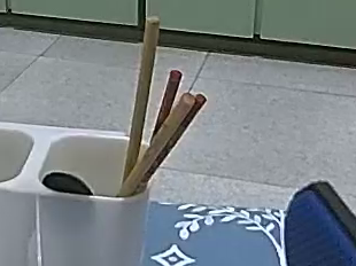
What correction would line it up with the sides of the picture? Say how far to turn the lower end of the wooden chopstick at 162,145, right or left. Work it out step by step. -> Ends: lower 123,198; upper 199,92
Result: Turn it right by 36 deg.
